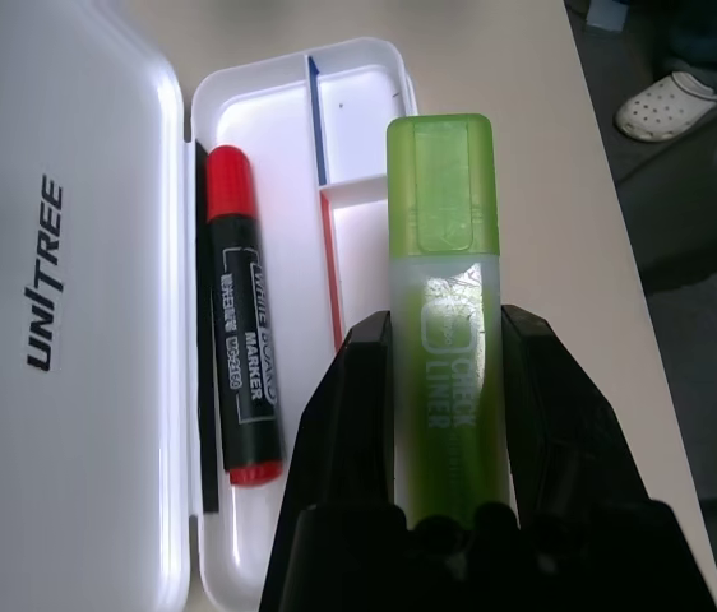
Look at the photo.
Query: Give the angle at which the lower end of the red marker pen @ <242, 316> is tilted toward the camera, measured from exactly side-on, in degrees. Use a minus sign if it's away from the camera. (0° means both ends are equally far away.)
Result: 20
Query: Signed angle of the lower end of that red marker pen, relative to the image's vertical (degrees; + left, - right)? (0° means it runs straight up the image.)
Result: -6
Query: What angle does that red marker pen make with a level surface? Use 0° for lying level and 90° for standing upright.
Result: 1°
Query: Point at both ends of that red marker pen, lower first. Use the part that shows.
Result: <260, 484> and <224, 145>
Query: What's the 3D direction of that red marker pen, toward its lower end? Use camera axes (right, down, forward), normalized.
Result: (0.17, 0.94, -0.30)
